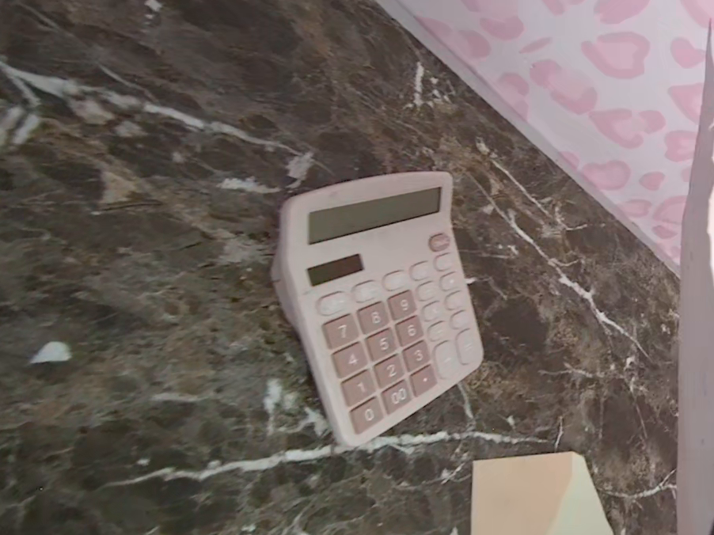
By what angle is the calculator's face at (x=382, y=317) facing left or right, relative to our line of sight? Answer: Right by 40°.
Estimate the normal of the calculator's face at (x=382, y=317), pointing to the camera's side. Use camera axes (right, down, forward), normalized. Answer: [0.61, -0.09, -0.78]
